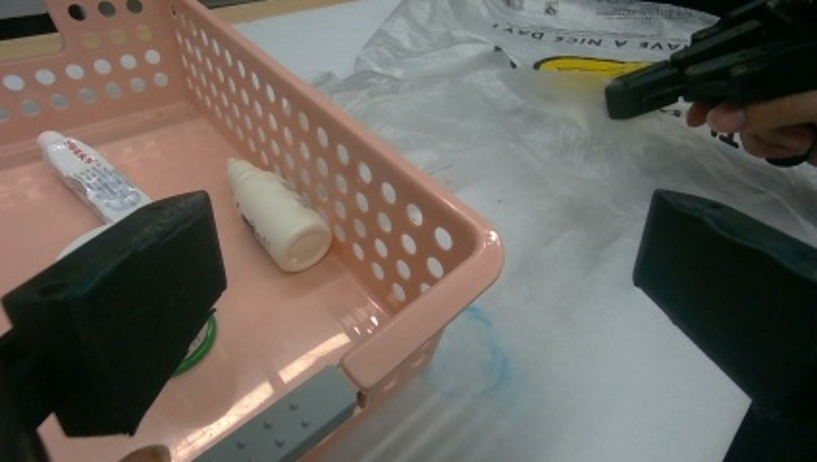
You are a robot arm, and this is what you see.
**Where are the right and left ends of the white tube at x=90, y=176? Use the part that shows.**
x=131, y=215 and x=43, y=132

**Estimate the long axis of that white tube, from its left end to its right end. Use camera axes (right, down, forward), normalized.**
x=0.78, y=0.55, z=-0.30

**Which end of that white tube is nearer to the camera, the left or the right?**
The right end.

